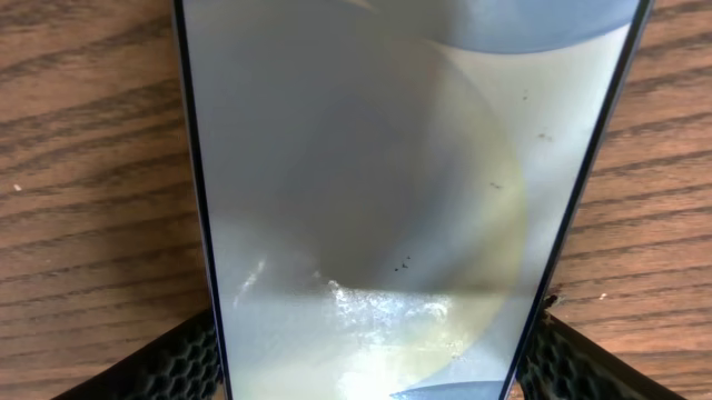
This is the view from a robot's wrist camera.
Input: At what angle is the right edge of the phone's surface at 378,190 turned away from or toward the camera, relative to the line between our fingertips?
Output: 0°
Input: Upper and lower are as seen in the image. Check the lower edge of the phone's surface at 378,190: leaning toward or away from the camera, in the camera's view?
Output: Away
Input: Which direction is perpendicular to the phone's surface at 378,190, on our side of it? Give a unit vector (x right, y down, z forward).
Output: (-0.01, 0.41, -0.91)
